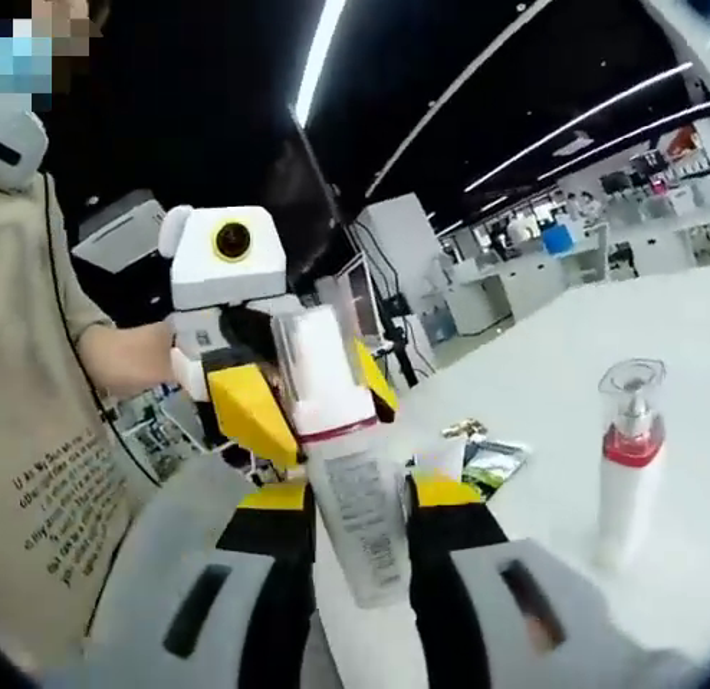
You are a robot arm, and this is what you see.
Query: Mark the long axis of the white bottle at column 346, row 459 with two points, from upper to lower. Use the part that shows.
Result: column 306, row 310 and column 393, row 602
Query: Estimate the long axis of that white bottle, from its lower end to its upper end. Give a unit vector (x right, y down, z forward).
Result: x=-0.25, y=-0.97, z=0.06
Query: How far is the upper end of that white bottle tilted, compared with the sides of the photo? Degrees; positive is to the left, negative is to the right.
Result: 17
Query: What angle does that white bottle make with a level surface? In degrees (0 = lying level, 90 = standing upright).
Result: 77°
